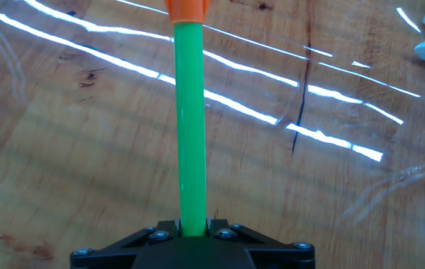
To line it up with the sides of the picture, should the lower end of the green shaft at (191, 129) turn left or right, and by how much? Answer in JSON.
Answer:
{"turn": "left", "degrees": 2}
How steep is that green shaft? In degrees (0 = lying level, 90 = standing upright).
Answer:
28°
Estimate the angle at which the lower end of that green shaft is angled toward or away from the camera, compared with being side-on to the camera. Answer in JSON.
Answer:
{"direction": "away", "degrees": 5}
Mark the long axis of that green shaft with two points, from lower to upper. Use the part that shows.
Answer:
(195, 235) and (187, 23)
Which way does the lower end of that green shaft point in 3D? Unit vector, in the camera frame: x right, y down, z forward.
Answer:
[0.03, 0.99, 0.09]
